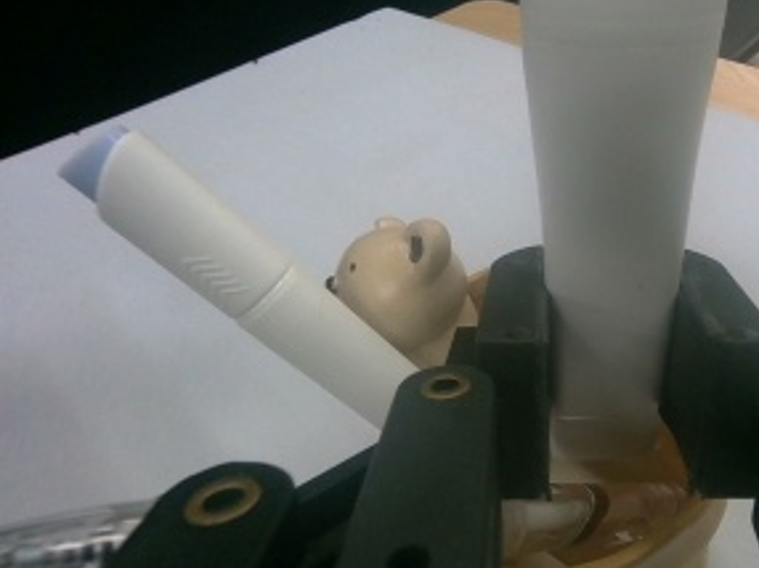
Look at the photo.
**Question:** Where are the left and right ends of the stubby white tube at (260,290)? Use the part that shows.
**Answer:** (85,148) and (401,403)

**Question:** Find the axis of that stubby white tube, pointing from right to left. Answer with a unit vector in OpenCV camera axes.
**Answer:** (-0.68, -0.66, -0.30)

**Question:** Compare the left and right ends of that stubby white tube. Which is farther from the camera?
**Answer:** Right.

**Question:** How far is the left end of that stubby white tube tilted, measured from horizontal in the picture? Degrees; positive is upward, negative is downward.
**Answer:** 39

